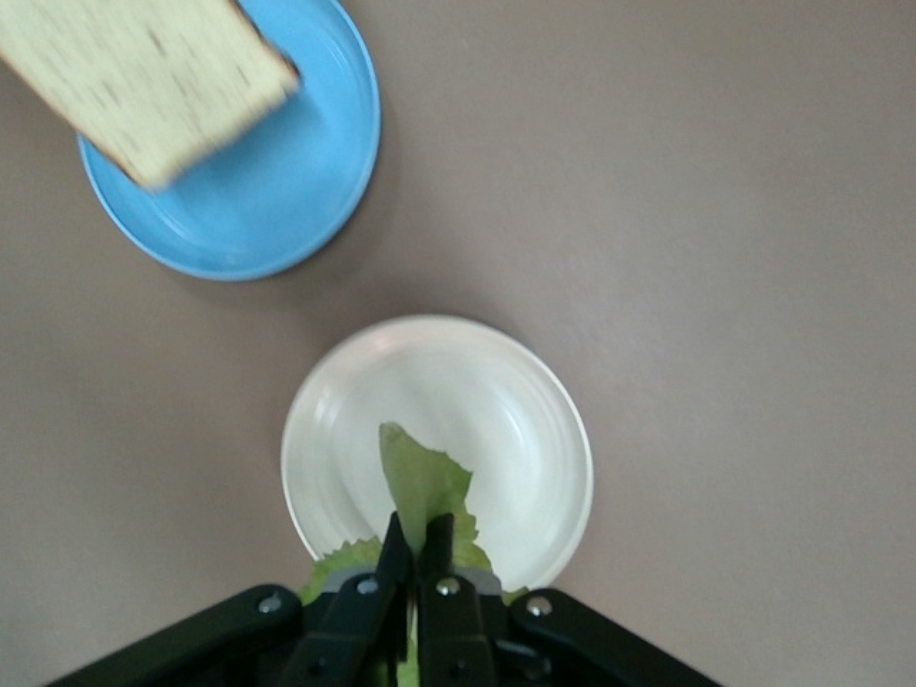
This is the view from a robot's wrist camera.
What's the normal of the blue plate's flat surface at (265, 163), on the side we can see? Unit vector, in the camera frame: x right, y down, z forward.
(-0.07, 0.11, -0.99)
